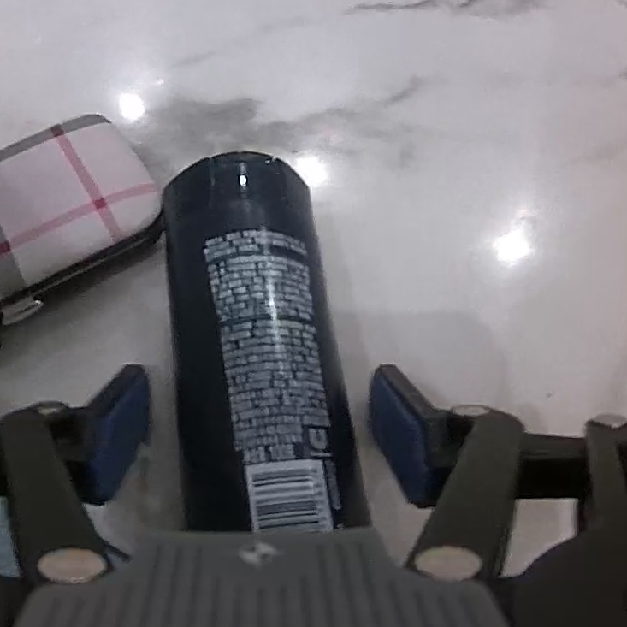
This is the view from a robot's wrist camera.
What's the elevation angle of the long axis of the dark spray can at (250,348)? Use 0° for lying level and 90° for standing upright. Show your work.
Ends: upper (227,153); lower (275,541)
Axis, lower to upper (right, down, forward): [-0.16, -0.88, 0.45]
Up: [0.05, -0.50, -0.86]
Result: 3°
